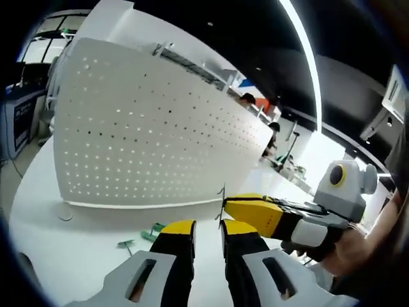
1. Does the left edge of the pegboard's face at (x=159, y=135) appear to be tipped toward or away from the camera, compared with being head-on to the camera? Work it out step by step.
Normal (right, down, forward): [0.54, 0.47, -0.70]
Result: toward
